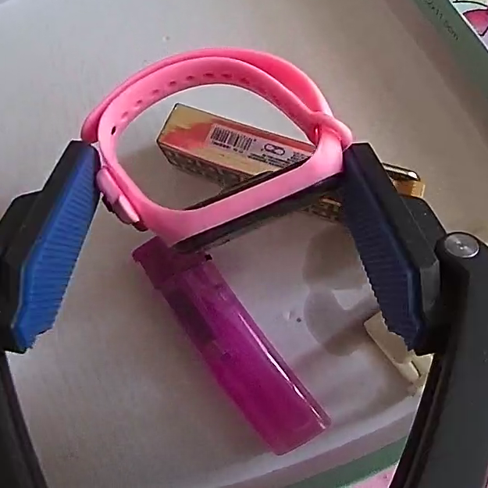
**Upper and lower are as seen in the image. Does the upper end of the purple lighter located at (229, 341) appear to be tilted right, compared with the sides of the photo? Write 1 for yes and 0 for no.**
0

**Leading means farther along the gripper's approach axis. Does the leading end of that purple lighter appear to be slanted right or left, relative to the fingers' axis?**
Left

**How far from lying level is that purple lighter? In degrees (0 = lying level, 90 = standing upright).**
4°

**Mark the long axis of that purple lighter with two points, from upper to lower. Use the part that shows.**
(158, 235) and (307, 441)

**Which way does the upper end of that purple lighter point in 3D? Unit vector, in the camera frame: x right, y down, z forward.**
(-0.56, -0.82, 0.13)

